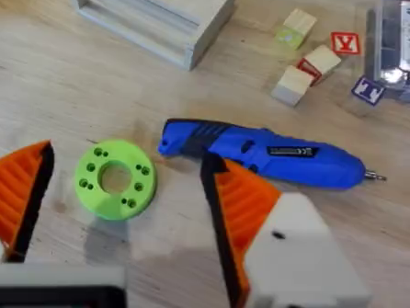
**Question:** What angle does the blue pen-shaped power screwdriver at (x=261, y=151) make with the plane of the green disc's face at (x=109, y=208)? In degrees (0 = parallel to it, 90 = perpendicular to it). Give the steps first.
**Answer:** Ends: right (x=384, y=183); left (x=163, y=127)
Axis, left to right (right, down, forward): (0.97, 0.26, 0.00)
Other normal: (0.15, -0.29, -0.95)
Result: 4°

